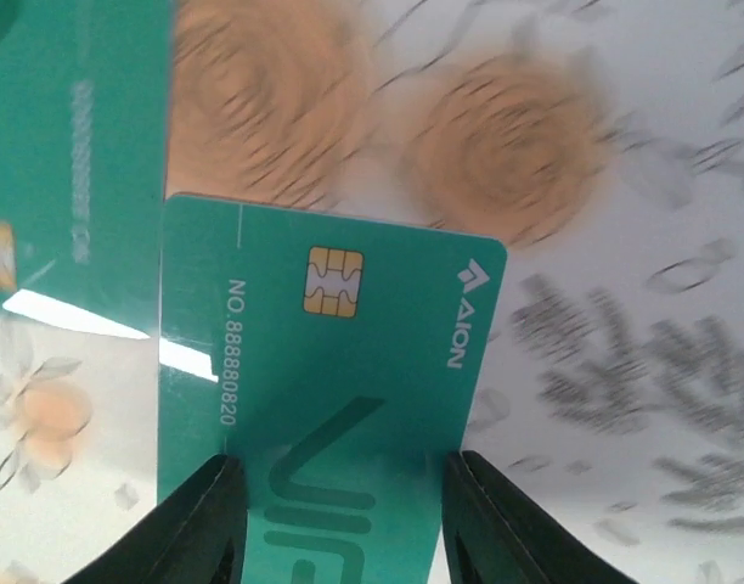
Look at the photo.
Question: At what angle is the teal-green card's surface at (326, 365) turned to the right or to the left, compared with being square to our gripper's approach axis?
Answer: 0°

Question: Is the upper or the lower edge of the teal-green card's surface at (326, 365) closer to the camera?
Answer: Upper

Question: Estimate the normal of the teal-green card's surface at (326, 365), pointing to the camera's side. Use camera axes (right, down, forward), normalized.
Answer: [0.02, 0.33, -0.94]

